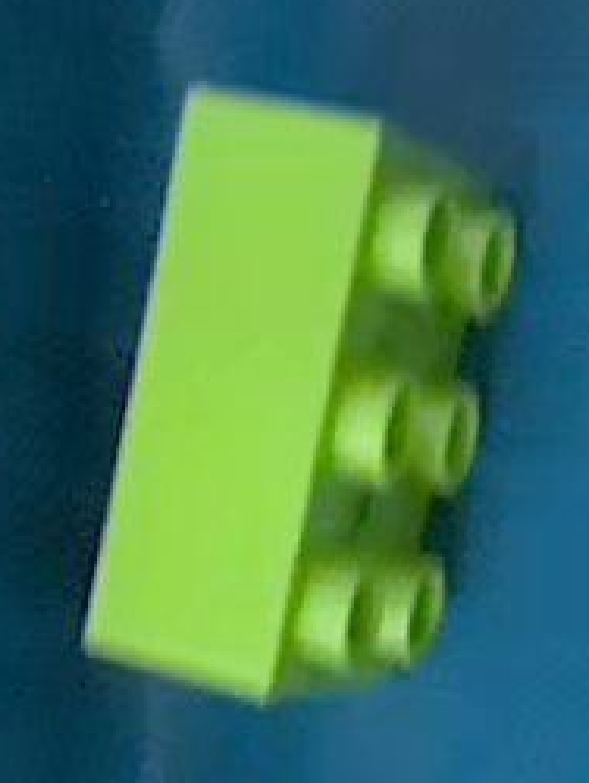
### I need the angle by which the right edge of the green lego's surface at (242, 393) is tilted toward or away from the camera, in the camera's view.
toward by 21°

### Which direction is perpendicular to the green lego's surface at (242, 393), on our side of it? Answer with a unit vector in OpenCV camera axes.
(-0.34, -0.07, -0.94)

